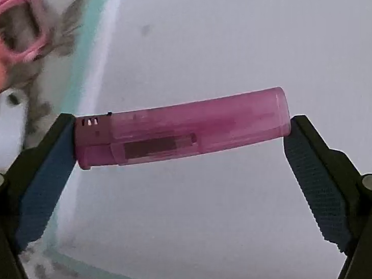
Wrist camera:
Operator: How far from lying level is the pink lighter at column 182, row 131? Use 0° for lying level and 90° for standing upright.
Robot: 15 degrees
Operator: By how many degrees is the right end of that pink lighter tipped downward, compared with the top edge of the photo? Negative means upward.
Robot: -10
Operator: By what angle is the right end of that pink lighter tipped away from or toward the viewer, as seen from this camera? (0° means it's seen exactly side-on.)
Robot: Away by 5 degrees
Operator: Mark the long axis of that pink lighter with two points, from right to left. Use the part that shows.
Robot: column 288, row 109 and column 74, row 146
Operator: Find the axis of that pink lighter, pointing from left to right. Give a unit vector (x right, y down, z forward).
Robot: [0.98, -0.18, 0.09]
